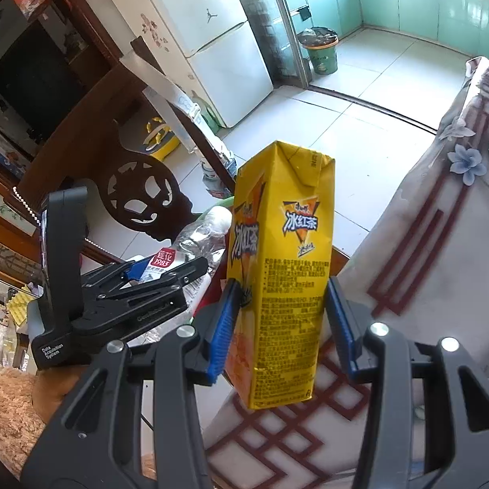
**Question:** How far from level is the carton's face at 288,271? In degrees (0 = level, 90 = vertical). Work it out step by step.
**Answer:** Normal (right, down, forward): (0.23, 0.01, -0.97)
Up: (-0.40, -0.36, -0.84)
Result: 44 degrees

